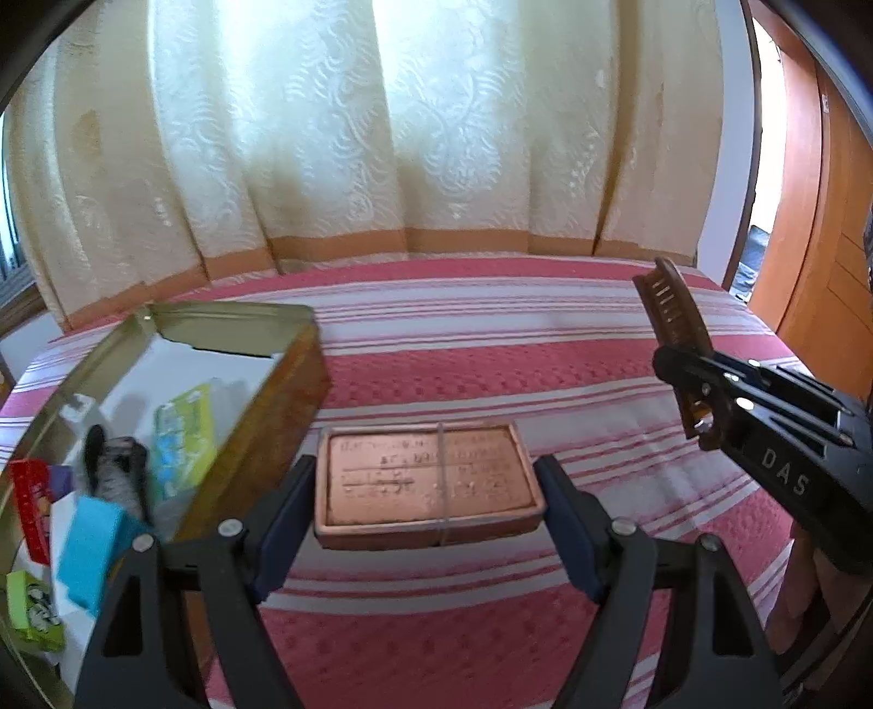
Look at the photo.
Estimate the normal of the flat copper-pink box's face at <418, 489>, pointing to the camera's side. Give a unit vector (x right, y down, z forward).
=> [0.08, -0.79, -0.61]
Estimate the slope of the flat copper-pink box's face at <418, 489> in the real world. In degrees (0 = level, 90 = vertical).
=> 3 deg.
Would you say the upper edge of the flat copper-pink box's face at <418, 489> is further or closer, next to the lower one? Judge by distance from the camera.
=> Further.
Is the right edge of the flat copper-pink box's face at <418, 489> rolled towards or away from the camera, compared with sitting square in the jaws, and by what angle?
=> Away by 3 deg.
